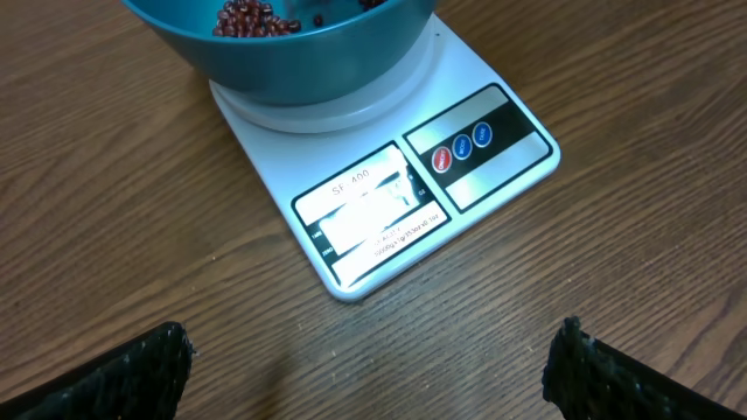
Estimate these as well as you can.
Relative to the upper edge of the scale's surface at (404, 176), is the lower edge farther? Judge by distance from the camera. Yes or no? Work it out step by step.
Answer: Normal (right, down, forward): (0.00, -0.31, -0.95)
Result: no
